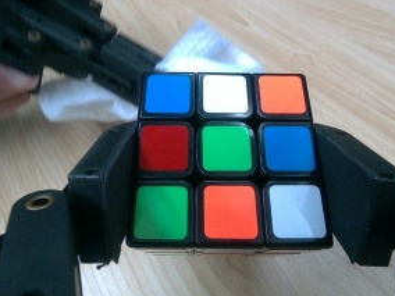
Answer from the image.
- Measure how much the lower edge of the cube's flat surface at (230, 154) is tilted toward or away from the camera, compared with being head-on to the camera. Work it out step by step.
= Normal (right, down, forward): x=0.01, y=-0.36, z=-0.93
Result: 20 degrees toward the camera.
